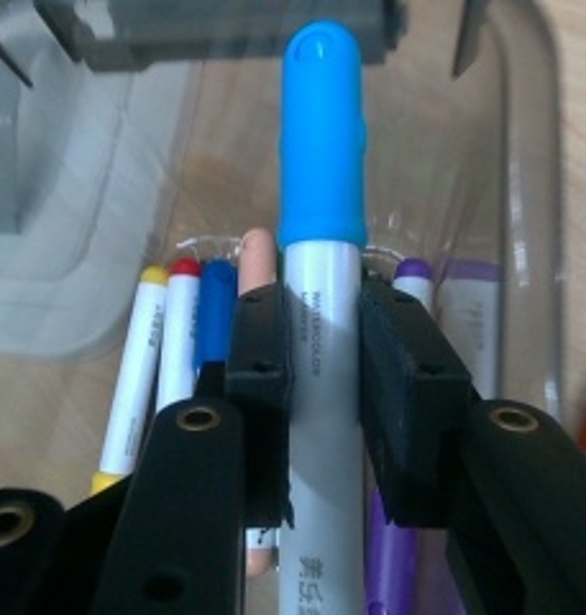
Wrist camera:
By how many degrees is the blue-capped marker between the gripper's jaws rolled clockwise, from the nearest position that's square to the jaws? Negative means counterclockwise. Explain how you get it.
Ends: upper (x=327, y=21); lower (x=319, y=247)
Axis, lower to upper (right, down, forward): [0.04, -1.00, 0.06]
Fingers: [-0.05, -0.31, 0.95]
Result: 2
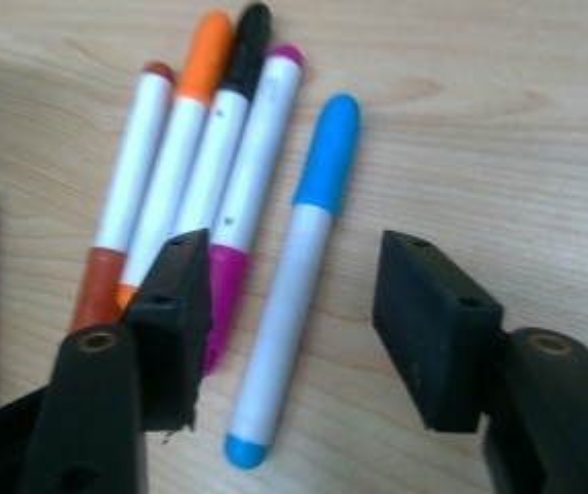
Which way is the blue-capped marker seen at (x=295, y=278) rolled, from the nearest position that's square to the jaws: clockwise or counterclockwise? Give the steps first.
Ends: upper (x=346, y=95); lower (x=242, y=467)
Axis, lower to upper (right, down, forward): [0.27, -0.94, 0.21]
Fingers: [-0.10, -0.31, 0.95]
Result: clockwise
